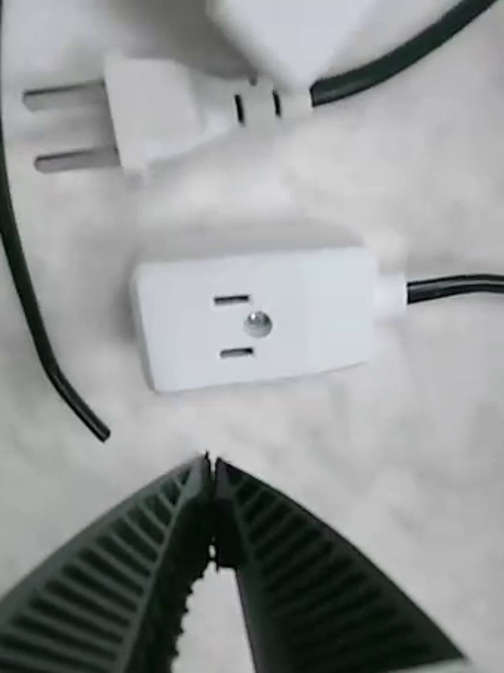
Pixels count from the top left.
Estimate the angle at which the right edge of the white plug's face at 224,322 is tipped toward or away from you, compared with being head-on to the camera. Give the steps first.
Normal (right, down, forward): x=0.04, y=0.45, z=-0.89
Result: 0 degrees
